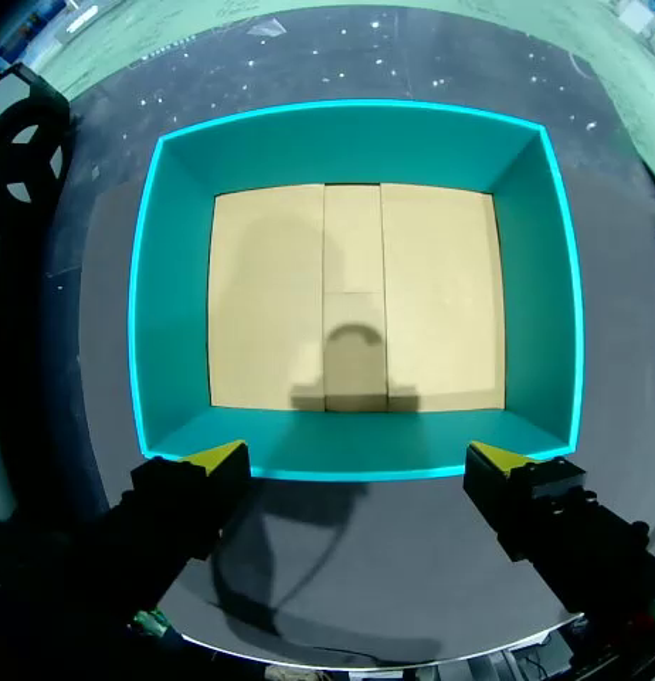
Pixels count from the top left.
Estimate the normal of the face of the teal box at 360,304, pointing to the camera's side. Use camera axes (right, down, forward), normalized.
x=-0.11, y=0.03, z=-0.99
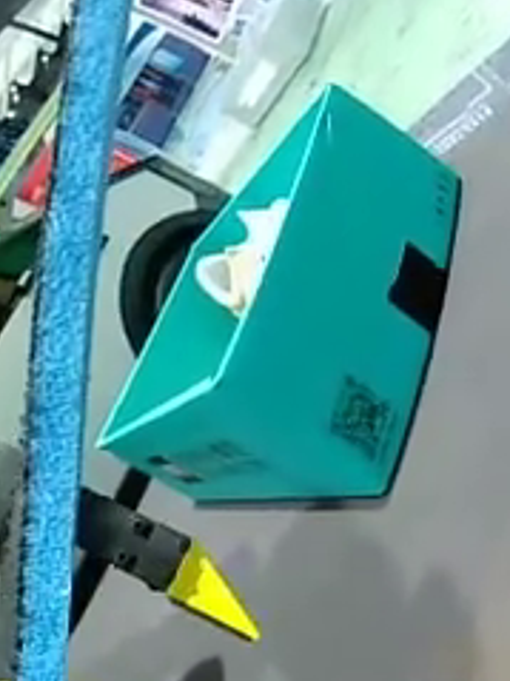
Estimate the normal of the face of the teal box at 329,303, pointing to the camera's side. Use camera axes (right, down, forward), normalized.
x=0.44, y=-0.26, z=-0.86
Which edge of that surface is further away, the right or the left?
right
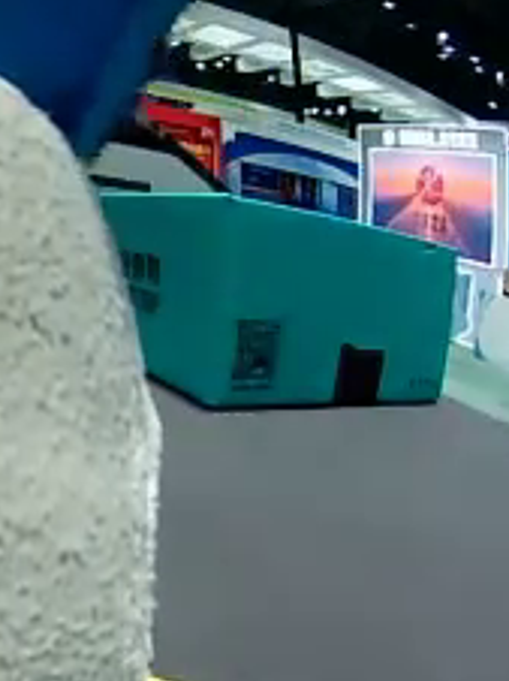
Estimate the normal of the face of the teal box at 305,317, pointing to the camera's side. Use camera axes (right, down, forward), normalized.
x=0.62, y=0.21, z=-0.76
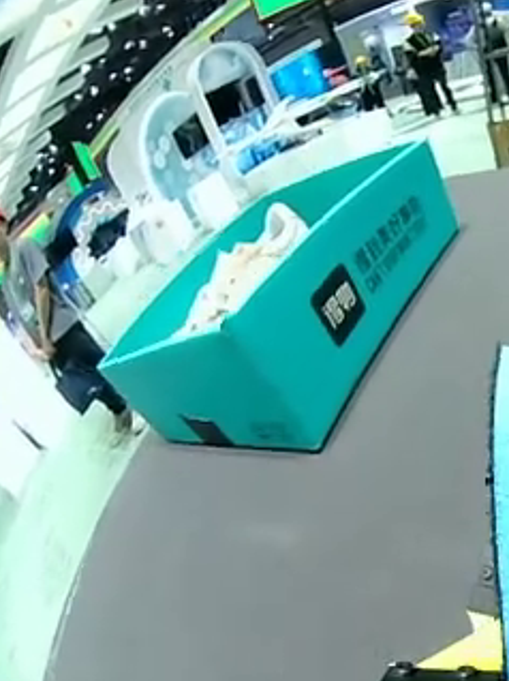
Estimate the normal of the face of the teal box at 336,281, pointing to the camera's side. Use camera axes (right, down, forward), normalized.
x=0.60, y=-0.08, z=-0.80
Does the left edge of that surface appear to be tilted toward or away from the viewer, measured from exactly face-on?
toward
